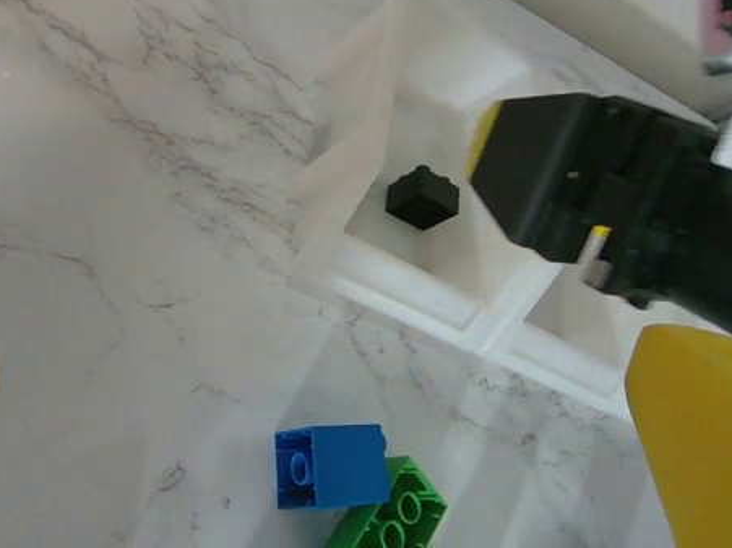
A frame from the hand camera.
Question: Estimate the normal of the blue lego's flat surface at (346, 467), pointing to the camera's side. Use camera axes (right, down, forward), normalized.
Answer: (0.62, -0.26, -0.74)

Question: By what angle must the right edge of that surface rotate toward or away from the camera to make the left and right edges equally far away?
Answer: turn it 36 degrees toward the camera

